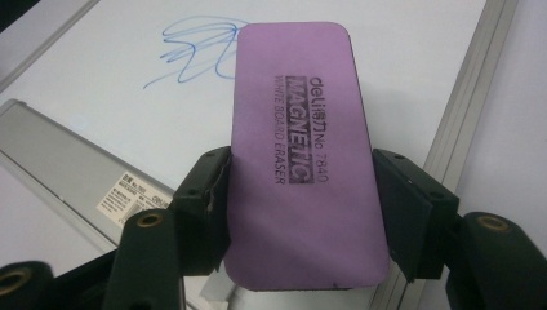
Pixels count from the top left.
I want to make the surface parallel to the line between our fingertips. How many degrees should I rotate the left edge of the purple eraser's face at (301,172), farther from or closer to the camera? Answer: Turn it closer to the camera by 3 degrees
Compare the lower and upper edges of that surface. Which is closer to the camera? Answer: Lower
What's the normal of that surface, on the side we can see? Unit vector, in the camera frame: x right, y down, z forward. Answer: x=-0.04, y=-0.37, z=-0.93
